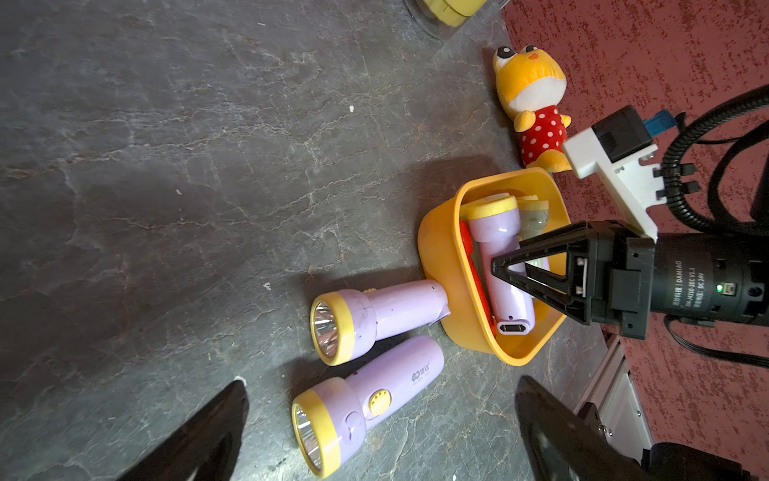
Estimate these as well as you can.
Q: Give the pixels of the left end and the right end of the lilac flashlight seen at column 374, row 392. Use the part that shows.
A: column 300, row 448 and column 438, row 345
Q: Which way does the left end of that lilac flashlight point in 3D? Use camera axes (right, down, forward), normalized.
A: [-0.72, 0.16, -0.68]
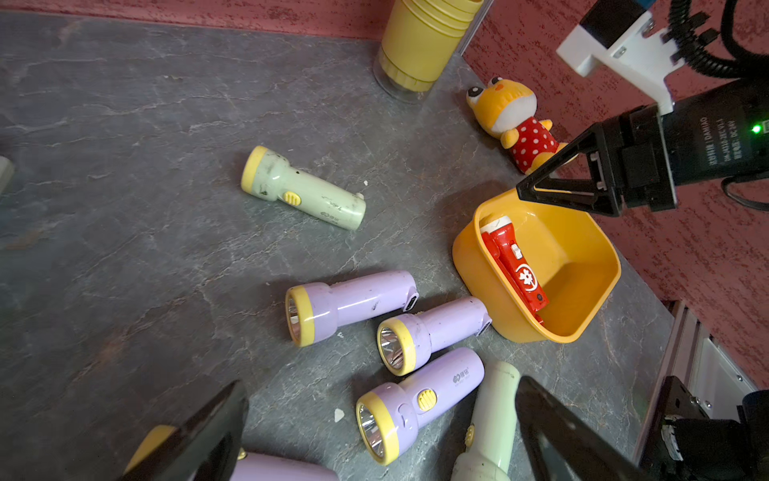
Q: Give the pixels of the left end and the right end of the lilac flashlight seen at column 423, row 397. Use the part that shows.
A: column 363, row 440 and column 478, row 356
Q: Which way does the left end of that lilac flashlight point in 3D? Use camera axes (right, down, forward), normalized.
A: [-0.79, 0.16, -0.59]
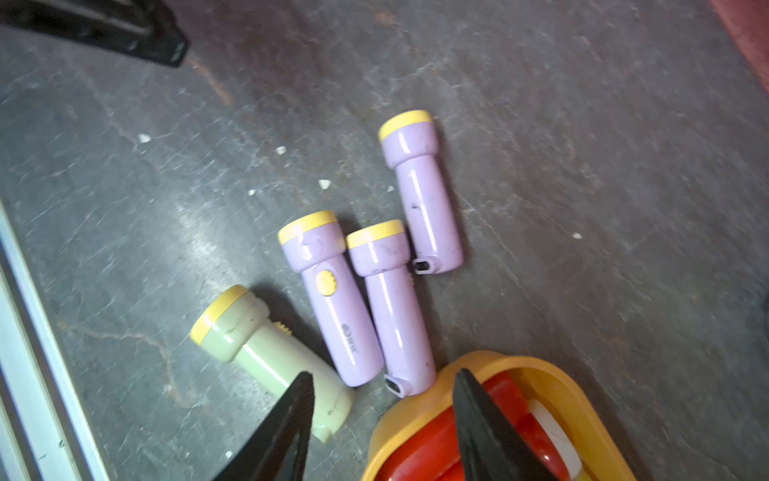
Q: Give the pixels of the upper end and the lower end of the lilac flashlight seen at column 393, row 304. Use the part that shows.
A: column 369, row 226 and column 420, row 393
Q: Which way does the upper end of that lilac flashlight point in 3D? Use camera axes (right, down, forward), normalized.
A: [-0.31, -0.95, -0.03]
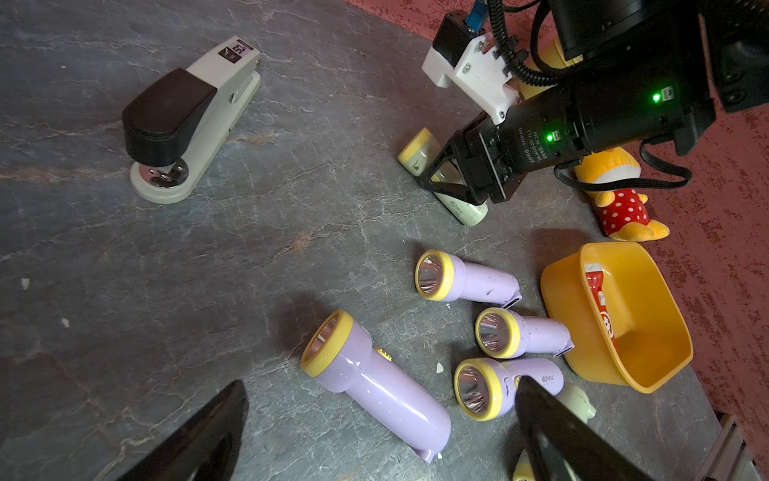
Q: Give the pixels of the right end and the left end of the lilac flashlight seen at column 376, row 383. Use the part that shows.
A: column 446, row 444 and column 317, row 330
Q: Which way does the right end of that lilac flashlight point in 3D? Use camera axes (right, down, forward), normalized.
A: [0.69, 0.69, 0.24]
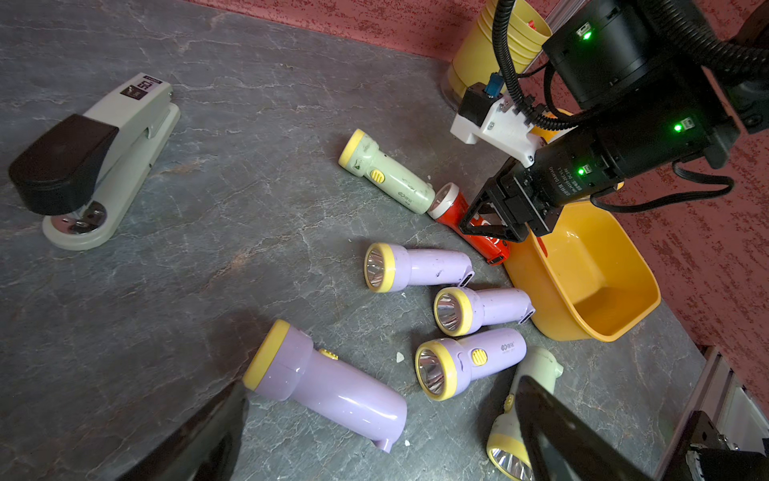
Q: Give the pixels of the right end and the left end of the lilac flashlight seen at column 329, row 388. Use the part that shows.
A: column 404, row 426 and column 257, row 351
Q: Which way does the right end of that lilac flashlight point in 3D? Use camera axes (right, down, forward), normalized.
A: [0.82, 0.53, 0.24]
